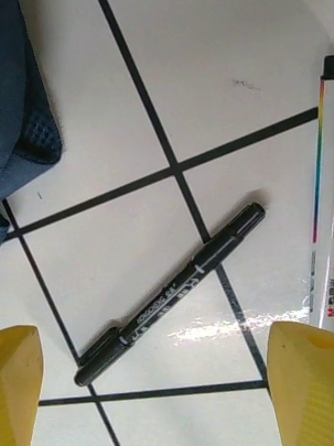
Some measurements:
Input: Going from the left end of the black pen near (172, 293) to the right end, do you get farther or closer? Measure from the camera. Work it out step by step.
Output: Ends: right (263, 207); left (75, 382)
Axis, left to right (right, down, forward): x=0.58, y=-0.63, z=-0.51
Result: Closer
